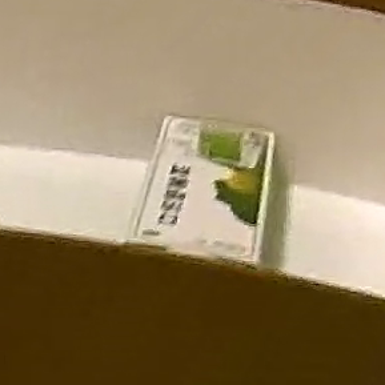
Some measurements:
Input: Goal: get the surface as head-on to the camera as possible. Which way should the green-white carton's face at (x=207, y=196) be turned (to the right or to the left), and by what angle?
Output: Turn it 6 degrees left.
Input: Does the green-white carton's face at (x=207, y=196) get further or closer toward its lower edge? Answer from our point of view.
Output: Closer.
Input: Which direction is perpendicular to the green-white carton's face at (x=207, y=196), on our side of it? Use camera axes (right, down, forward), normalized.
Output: [0.04, -0.84, -0.54]
